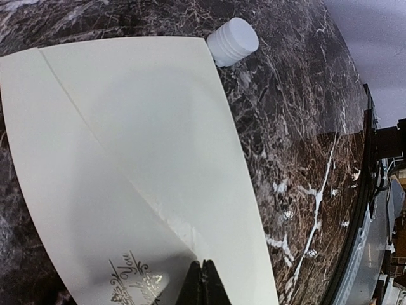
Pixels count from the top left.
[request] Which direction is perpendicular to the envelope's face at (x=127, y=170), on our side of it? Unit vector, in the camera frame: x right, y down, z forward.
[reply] [0.58, -0.12, -0.81]
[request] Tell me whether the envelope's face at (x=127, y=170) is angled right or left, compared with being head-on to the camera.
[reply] Right.
